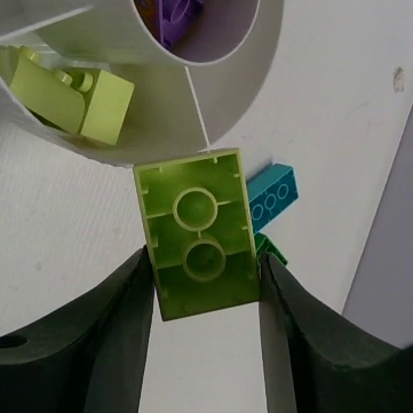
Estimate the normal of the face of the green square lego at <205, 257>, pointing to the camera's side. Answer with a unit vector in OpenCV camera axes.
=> (0.06, 0.09, -0.99)
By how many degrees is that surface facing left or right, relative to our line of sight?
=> 4° right
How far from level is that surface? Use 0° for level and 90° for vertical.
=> 39°
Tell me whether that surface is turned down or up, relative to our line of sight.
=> Down
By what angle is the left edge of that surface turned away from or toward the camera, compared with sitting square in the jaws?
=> 6° toward
